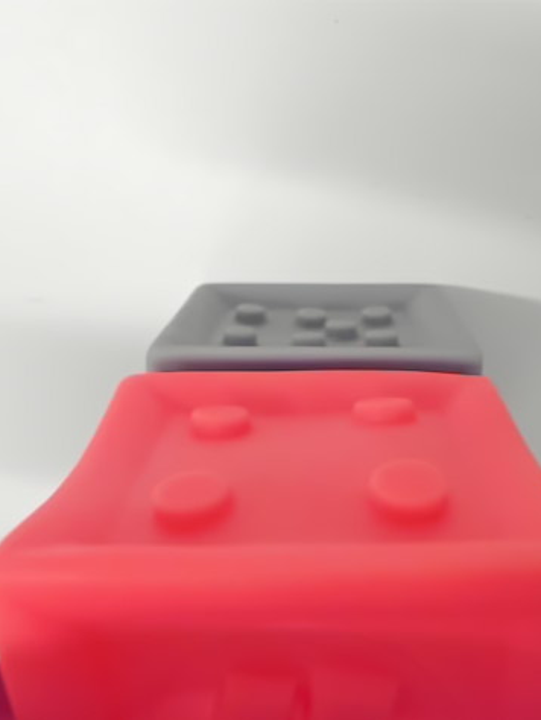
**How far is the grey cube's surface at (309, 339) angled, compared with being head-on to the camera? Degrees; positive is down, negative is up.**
-76

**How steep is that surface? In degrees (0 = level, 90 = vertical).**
89 deg

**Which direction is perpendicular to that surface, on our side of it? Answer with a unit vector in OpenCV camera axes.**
(-0.01, -0.96, -0.27)

